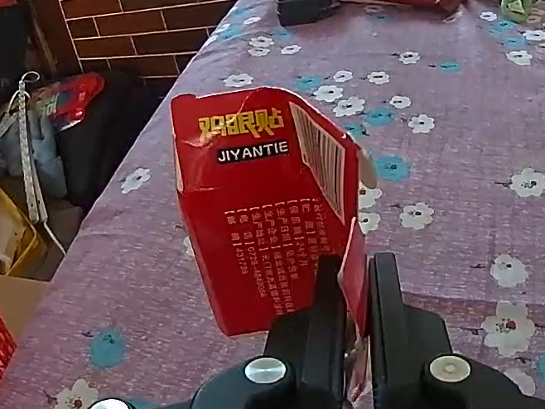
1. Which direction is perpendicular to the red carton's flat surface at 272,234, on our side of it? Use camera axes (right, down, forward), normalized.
x=-0.13, y=0.35, z=-0.93
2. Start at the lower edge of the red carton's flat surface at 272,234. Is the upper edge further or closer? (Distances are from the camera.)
Closer
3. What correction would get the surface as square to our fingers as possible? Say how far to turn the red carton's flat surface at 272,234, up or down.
Turn it 2° down
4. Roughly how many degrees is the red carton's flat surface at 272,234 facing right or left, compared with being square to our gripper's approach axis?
1° right
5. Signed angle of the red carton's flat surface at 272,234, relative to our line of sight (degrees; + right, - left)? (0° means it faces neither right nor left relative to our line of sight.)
-8
